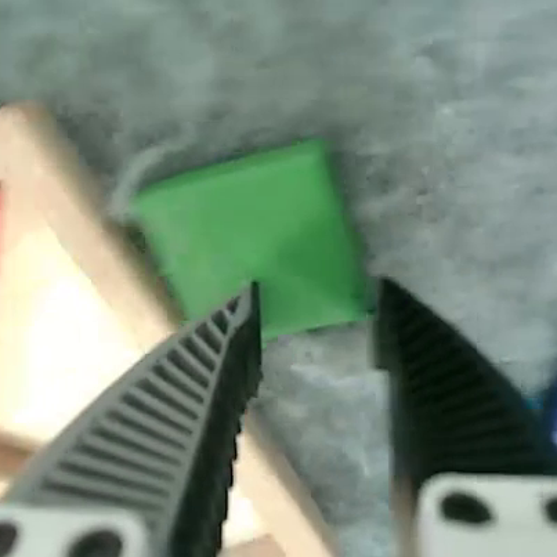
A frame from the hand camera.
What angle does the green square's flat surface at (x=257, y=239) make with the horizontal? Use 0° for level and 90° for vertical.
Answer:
4 degrees
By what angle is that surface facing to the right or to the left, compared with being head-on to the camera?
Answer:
10 degrees left
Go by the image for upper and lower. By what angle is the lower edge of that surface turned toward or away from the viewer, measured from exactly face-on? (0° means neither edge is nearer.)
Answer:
26 degrees away
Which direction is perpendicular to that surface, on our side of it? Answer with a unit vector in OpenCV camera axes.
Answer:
[-0.13, 0.48, -0.87]
